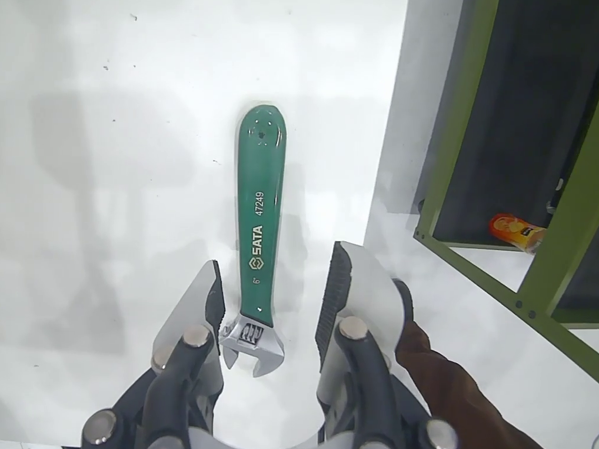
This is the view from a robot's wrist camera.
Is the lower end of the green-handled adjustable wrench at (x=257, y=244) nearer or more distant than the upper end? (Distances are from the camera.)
more distant

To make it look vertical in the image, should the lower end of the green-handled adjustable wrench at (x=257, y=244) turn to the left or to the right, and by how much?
turn it right by 3°

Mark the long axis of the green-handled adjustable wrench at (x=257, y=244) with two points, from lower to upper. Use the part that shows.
(x=250, y=376) and (x=264, y=104)

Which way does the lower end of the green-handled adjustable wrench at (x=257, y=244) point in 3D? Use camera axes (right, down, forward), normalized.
x=-0.11, y=0.95, z=0.31

